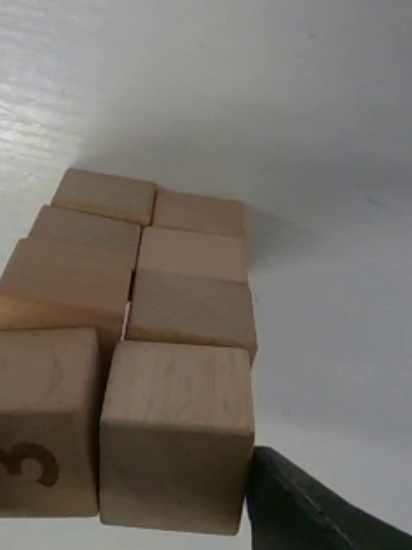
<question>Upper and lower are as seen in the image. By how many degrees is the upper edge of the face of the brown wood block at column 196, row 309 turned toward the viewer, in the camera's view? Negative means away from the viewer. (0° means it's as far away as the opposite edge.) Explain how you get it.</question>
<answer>Normal (right, down, forward): (0.21, -0.88, -0.44)
Result: -61</answer>
